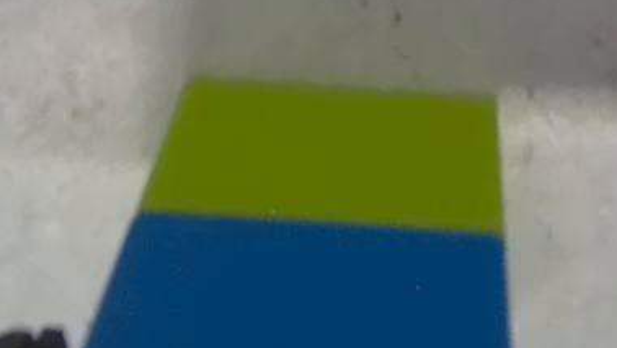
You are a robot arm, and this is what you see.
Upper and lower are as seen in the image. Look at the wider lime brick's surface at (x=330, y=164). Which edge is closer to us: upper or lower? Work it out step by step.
Normal (right, down, forward): x=0.03, y=-0.79, z=-0.61
Result: lower

